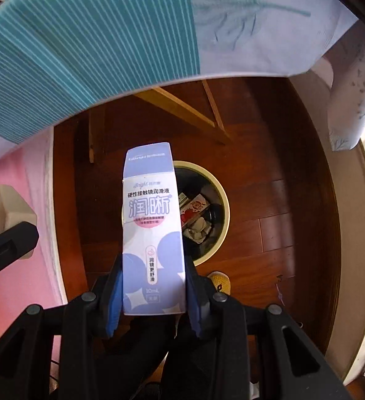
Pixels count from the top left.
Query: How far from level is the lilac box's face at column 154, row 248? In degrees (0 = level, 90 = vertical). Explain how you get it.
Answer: Normal (right, down, forward): (0.01, -0.36, -0.93)
Up: (-0.08, -0.10, -0.99)
Result: 16 degrees
